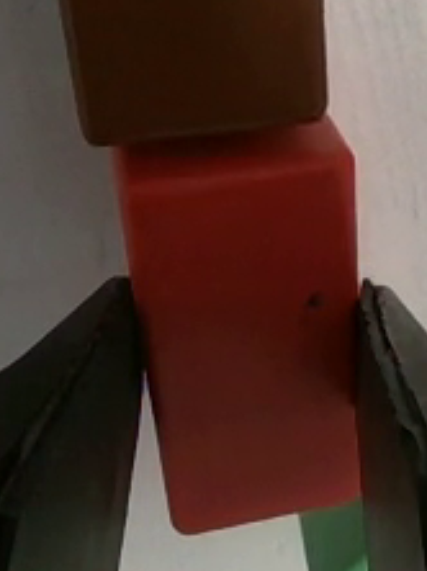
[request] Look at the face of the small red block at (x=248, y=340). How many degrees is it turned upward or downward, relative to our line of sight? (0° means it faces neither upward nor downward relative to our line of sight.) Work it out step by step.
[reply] Normal (right, down, forward): (0.09, 0.53, -0.84)
Result: 35 degrees downward
